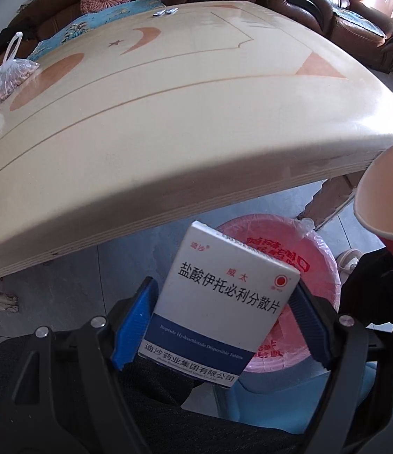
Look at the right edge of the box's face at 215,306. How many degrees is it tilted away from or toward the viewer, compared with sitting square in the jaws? 1° toward
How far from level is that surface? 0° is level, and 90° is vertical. 22°
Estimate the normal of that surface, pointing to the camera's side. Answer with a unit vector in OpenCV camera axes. x=-0.14, y=0.04, z=-0.99
